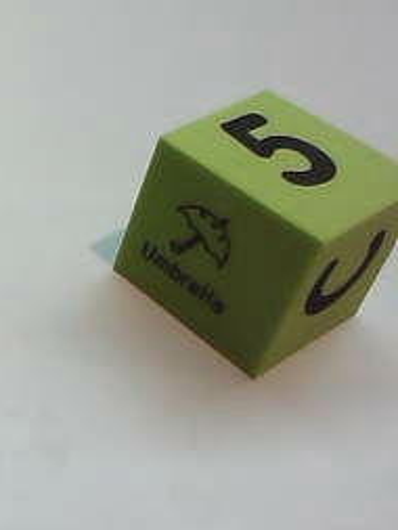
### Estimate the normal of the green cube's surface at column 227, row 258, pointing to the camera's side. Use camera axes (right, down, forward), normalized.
x=-0.57, y=0.39, z=-0.72

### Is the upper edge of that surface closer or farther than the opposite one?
Closer.

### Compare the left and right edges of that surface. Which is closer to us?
Right.

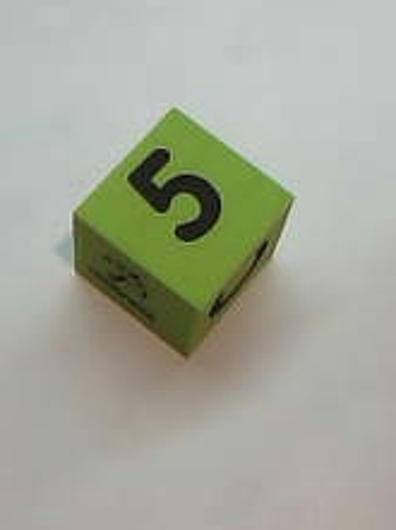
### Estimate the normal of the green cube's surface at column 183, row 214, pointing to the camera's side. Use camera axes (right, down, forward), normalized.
x=0.09, y=-0.33, z=-0.94

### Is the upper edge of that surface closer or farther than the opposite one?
Farther.

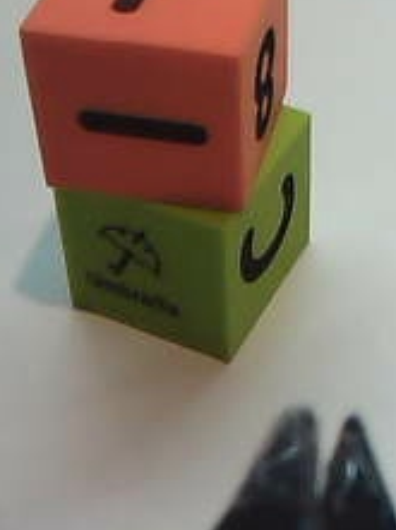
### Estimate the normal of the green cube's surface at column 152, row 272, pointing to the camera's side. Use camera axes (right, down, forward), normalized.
x=-0.49, y=0.66, z=-0.56

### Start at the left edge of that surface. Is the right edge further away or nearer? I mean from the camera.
Nearer.

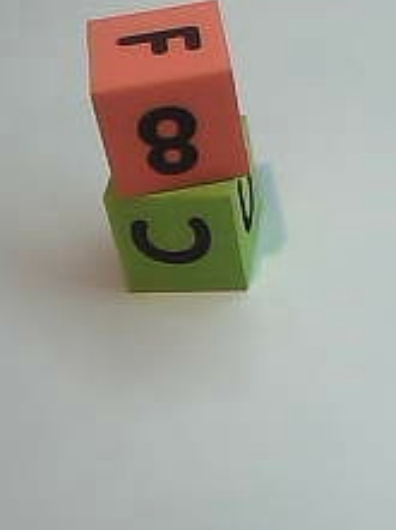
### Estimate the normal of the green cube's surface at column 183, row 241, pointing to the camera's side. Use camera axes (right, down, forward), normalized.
x=-0.14, y=0.70, z=-0.70

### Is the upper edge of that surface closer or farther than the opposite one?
Closer.

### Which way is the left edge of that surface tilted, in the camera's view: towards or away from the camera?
Away.

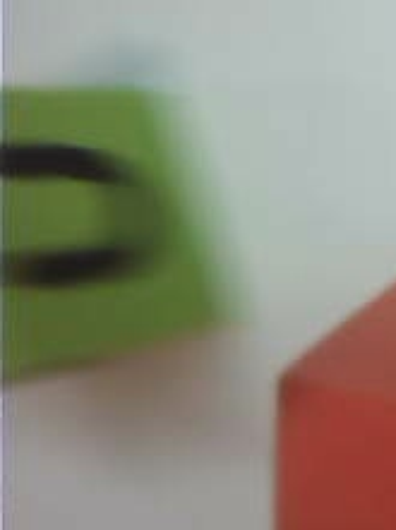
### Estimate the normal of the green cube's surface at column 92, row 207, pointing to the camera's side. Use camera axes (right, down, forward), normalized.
x=0.34, y=-0.43, z=-0.84

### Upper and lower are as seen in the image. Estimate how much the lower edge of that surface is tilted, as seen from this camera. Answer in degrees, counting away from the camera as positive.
-29

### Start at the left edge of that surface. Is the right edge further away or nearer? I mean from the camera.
Further away.

